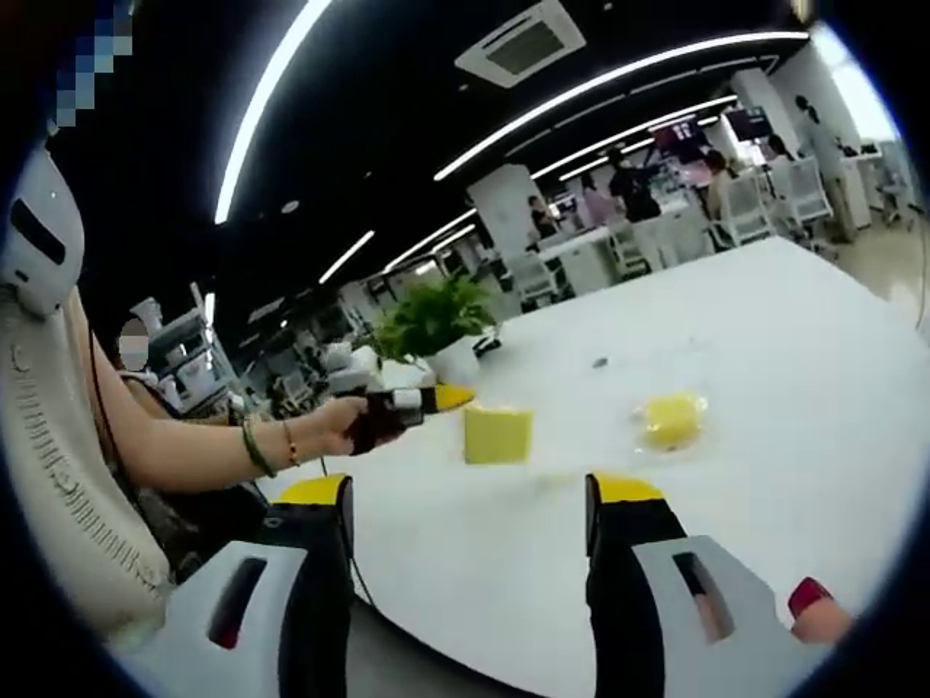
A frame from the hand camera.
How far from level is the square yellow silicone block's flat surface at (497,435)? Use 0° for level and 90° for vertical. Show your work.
Normal (right, down, forward): [0.04, -0.14, -0.99]
Up: [-0.46, -0.86, -0.24]
Result: 70 degrees.
